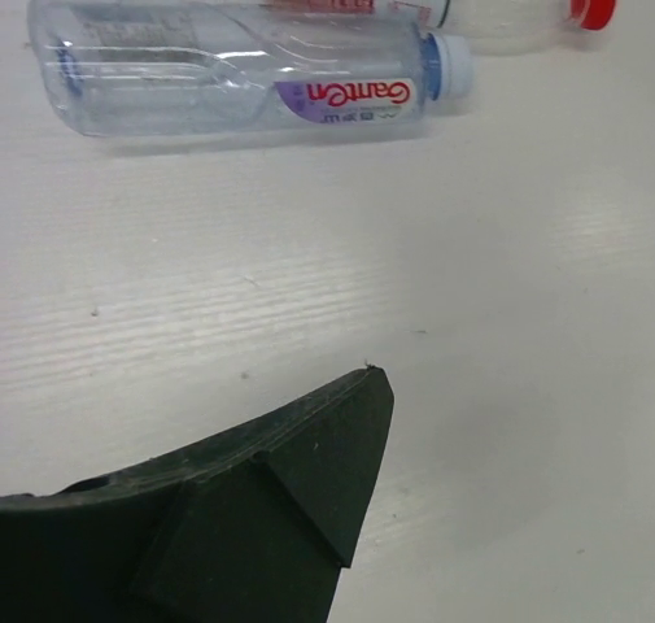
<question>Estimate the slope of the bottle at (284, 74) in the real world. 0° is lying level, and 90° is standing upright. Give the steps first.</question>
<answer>Ends: left (42, 81); right (472, 67)
Axis, right to left (right, down, forward): (-0.98, 0.18, 0.03)
Up: (0.02, -0.06, -1.00)
Result: 4°</answer>
